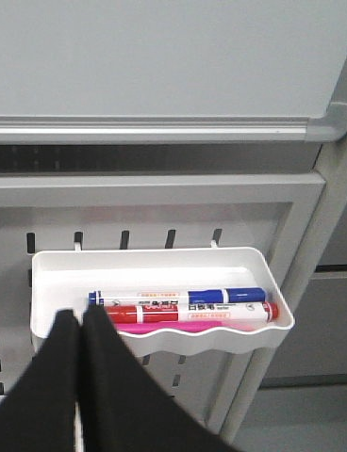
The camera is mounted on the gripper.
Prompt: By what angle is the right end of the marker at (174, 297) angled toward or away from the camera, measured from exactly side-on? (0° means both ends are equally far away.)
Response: Away from the camera by 15 degrees

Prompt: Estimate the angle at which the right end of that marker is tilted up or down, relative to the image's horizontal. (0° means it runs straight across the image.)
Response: Up by 1 degree

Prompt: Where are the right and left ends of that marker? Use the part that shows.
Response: (266, 295) and (89, 299)

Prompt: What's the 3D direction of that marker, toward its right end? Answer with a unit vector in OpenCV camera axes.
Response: [0.97, -0.02, 0.25]

